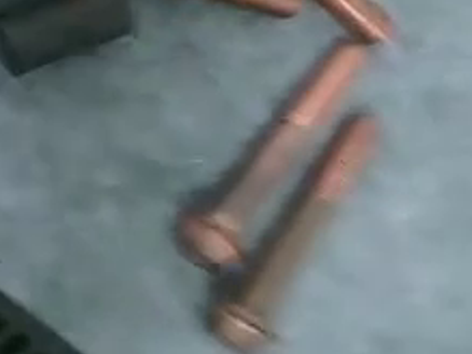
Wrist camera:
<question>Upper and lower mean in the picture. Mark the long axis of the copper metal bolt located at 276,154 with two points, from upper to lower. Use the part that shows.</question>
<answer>357,40 and 197,264</answer>
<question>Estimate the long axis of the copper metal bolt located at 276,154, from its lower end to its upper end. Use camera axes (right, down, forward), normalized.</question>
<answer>[0.54, -0.78, 0.30]</answer>
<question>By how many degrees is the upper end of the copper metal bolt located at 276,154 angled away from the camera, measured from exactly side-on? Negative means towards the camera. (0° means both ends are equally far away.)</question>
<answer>20</answer>
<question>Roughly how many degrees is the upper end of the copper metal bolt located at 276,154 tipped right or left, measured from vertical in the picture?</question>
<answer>36 degrees right</answer>
